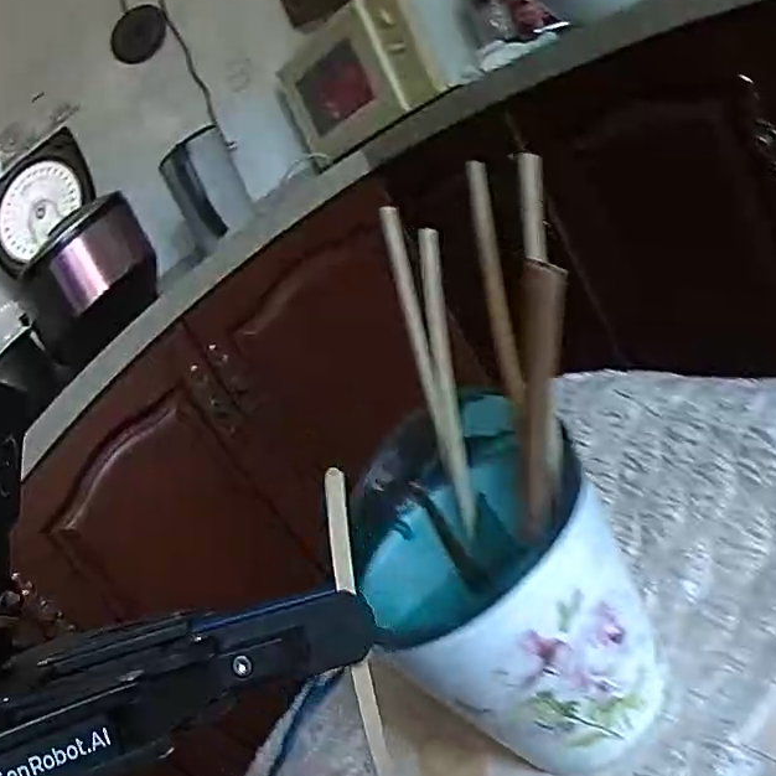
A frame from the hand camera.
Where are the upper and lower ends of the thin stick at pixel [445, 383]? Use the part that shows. [428, 228] and [473, 538]
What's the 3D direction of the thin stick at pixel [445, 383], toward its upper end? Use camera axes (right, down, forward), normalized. [-0.18, -0.98, 0.08]
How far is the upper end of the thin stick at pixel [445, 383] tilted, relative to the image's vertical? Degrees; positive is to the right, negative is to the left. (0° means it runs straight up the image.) -8
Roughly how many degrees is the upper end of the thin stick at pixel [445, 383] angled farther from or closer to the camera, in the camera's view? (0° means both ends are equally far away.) 4 degrees farther
